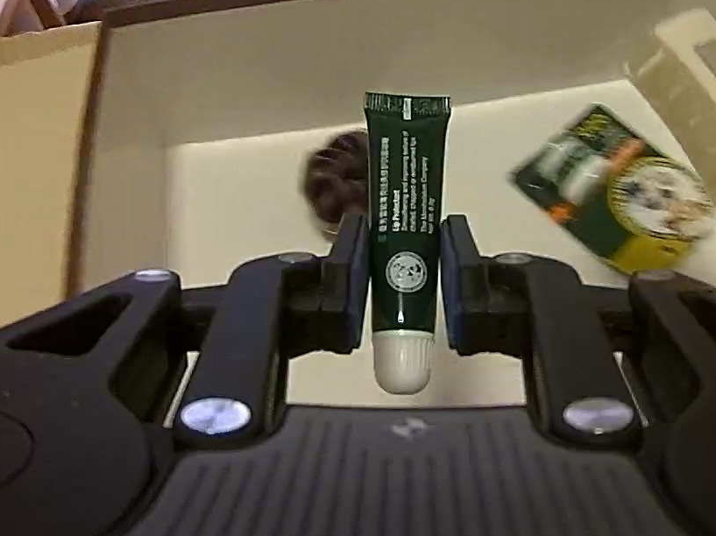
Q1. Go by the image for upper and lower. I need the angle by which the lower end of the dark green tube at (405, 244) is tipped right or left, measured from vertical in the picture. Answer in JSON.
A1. {"direction": "none", "degrees": 0}

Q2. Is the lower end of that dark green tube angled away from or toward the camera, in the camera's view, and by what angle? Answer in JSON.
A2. {"direction": "away", "degrees": 3}

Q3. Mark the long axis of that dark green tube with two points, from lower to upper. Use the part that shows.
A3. (404, 393) and (406, 93)

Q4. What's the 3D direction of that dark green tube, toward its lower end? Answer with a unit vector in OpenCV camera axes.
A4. (-0.01, 1.00, 0.08)

